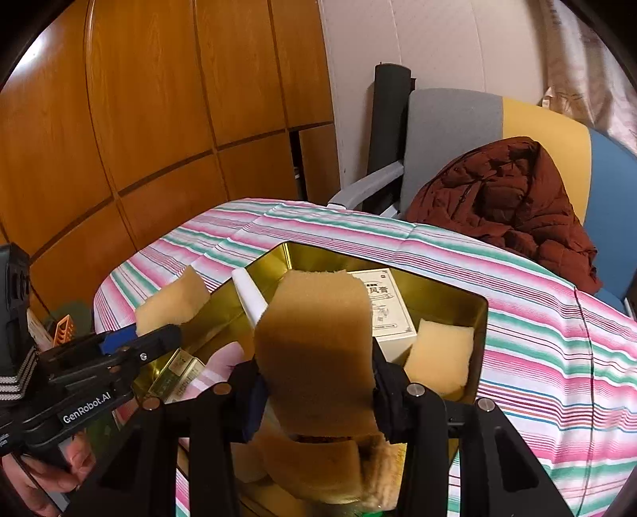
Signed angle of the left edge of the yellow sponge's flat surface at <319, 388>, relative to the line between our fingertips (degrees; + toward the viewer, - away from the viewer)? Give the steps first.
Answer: Normal (right, down, forward): (-0.17, 0.38, -0.91)
Line between the fingertips: (1.00, 0.00, 0.01)
Result: -10
